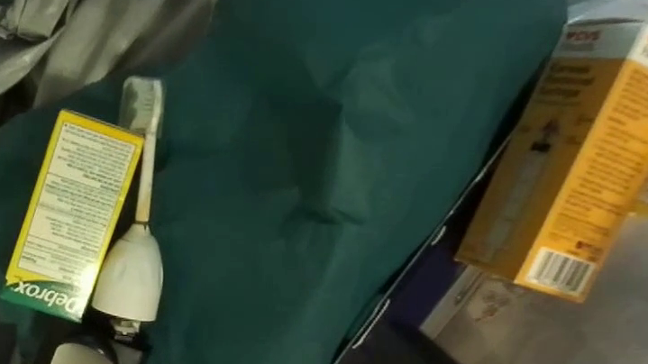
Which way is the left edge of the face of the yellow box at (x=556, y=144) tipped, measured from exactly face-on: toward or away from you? Away
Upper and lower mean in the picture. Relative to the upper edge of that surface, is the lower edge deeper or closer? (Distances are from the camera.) Closer
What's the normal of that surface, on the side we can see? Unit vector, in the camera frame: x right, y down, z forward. (-0.74, -0.27, -0.62)
